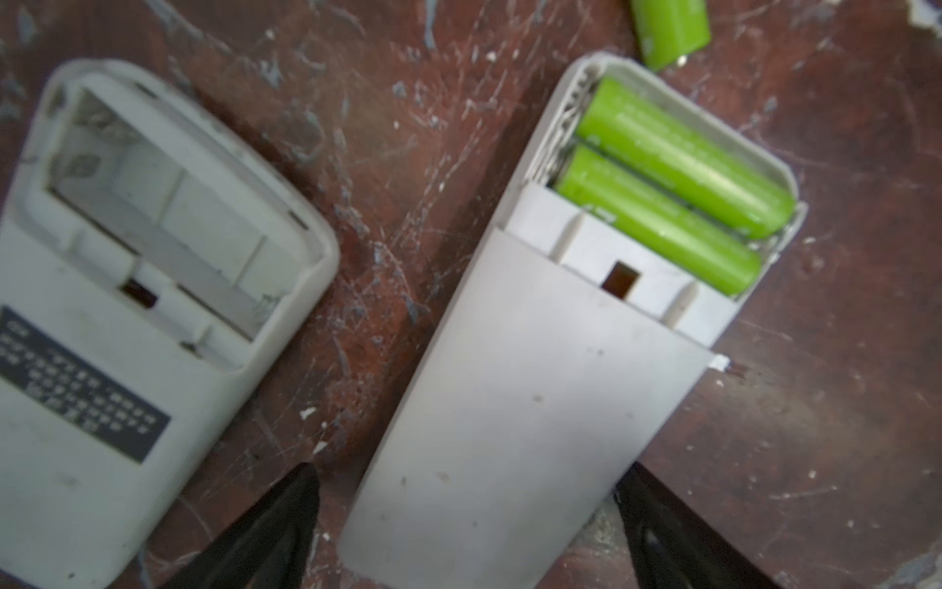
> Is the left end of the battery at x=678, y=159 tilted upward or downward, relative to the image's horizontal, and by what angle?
Up by 32°.
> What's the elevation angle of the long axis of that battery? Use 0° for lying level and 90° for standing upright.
1°.
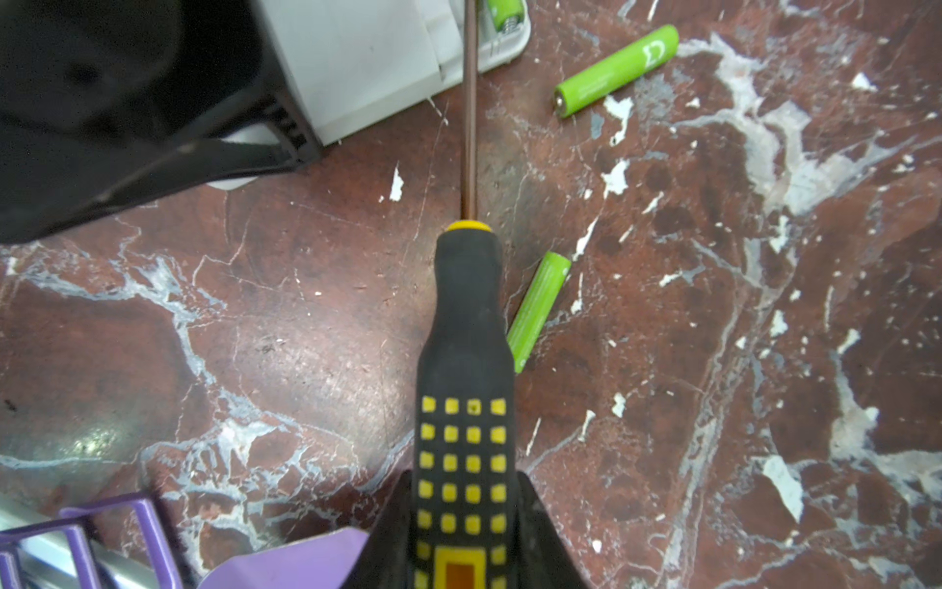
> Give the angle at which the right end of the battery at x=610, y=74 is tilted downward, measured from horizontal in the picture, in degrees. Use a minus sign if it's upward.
-29
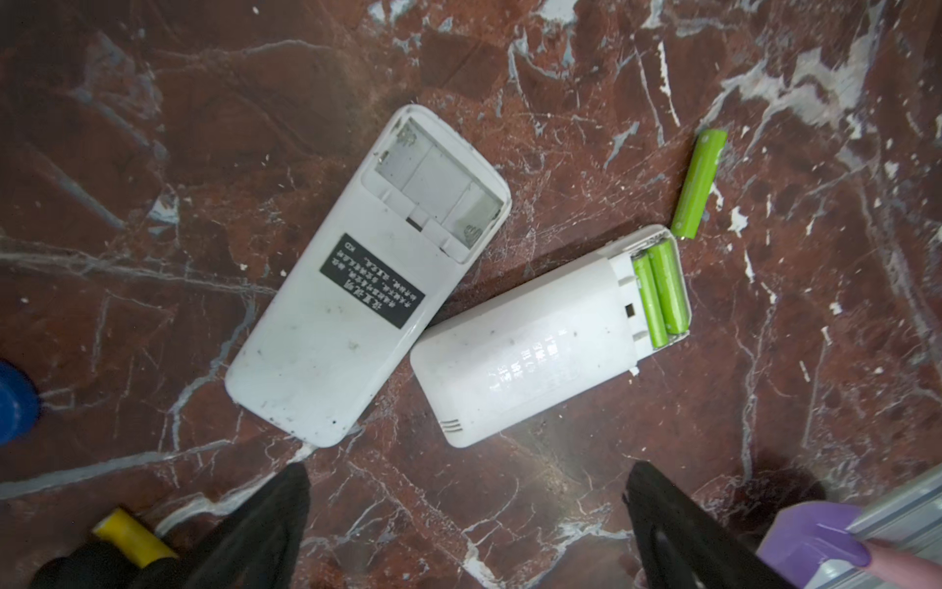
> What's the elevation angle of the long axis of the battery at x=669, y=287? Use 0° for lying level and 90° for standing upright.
0°.
